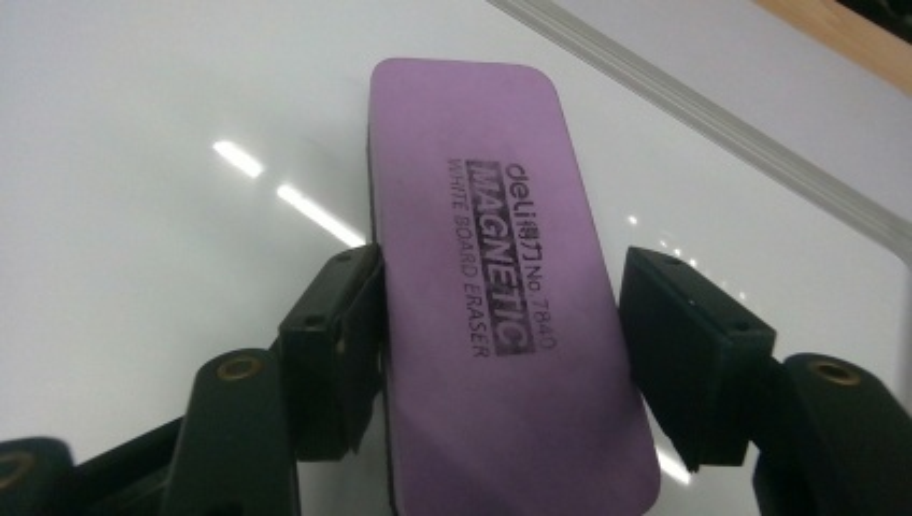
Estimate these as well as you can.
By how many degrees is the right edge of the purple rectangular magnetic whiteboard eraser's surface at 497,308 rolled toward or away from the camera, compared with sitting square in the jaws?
8° away from the camera
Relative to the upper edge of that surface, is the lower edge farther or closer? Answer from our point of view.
closer
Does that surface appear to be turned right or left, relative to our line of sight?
right
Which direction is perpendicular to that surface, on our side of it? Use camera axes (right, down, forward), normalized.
(0.14, -0.39, -0.91)
